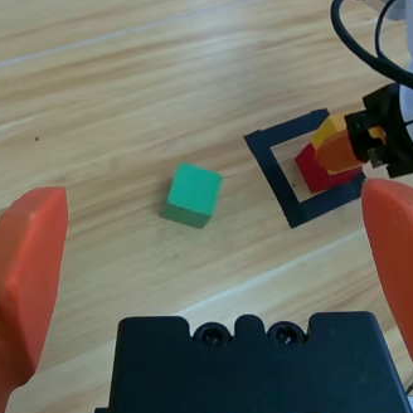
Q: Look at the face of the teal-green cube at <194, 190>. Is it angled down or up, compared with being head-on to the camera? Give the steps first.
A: Normal (right, down, forward): x=0.19, y=-0.32, z=-0.93
Result: Up.
